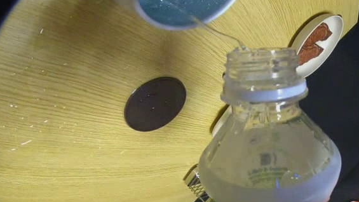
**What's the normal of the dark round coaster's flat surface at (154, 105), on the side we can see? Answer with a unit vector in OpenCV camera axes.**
x=0.47, y=0.63, z=-0.62

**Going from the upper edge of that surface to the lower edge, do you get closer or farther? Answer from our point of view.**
Farther

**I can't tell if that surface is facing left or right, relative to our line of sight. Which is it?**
Right

